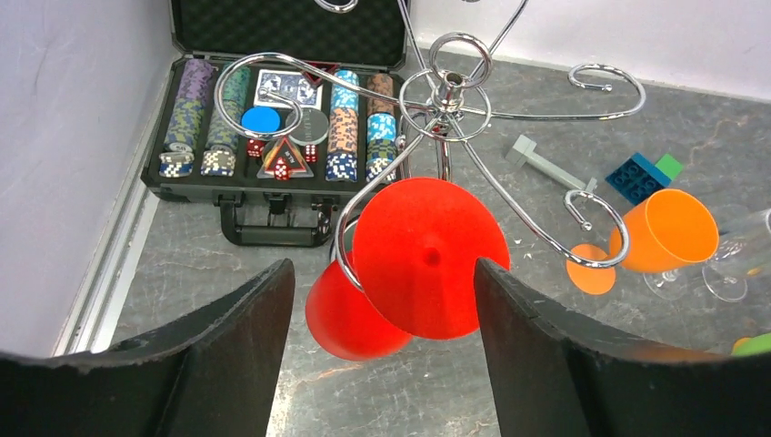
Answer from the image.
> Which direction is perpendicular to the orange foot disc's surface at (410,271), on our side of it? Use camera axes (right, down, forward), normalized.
[0.20, -0.32, -0.93]
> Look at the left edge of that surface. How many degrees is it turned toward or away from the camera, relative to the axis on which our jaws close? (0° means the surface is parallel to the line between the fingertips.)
toward the camera by 12°
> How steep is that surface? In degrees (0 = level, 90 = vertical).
7°
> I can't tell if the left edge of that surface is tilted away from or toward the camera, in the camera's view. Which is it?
toward the camera
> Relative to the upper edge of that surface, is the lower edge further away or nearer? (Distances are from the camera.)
nearer
